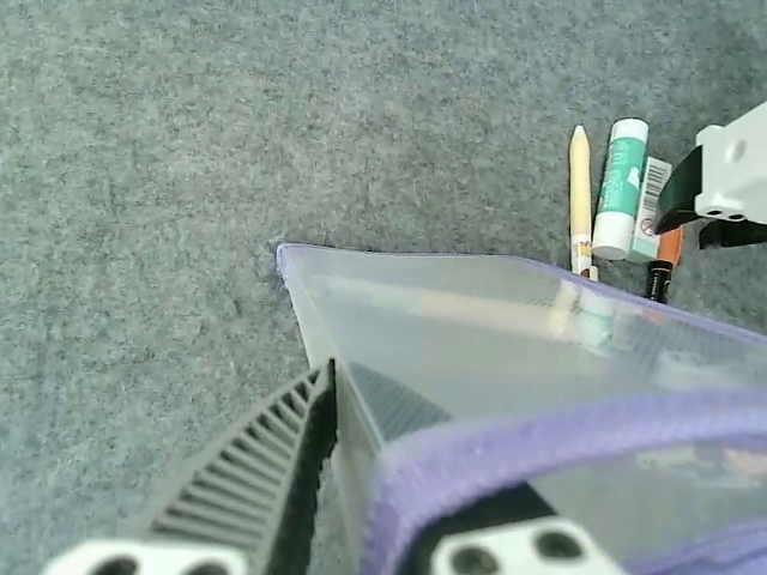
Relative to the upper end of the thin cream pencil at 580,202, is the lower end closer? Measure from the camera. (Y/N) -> Y
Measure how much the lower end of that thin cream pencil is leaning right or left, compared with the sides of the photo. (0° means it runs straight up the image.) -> 2 degrees right.
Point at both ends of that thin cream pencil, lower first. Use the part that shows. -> 582,276 and 578,125
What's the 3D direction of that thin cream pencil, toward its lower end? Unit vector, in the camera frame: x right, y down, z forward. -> x=-0.05, y=0.97, z=-0.23
